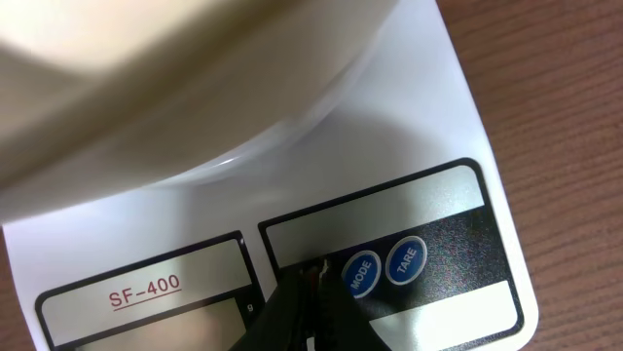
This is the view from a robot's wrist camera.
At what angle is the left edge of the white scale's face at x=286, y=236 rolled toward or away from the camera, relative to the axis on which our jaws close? 1° away from the camera.
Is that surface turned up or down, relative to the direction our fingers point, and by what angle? 26° up.
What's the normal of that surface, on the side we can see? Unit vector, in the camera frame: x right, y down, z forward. (-0.03, 0.01, -1.00)
